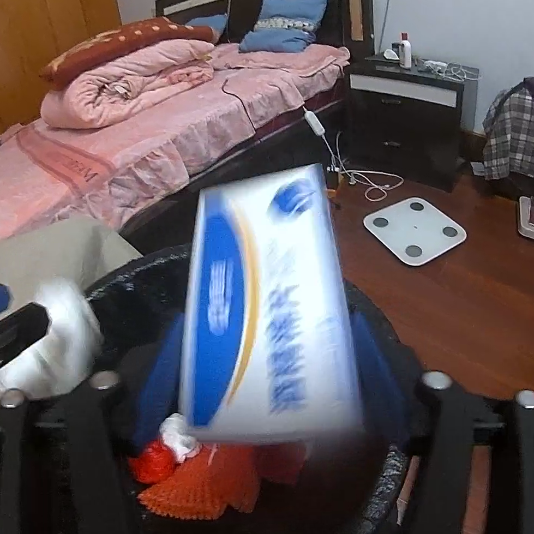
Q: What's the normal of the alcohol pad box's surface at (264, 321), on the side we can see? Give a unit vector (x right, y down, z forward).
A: [-0.20, -0.49, -0.85]
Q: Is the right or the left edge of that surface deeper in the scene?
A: left
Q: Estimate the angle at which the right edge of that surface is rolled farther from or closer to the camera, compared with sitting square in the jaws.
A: 11 degrees closer
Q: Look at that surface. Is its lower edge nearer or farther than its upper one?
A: nearer
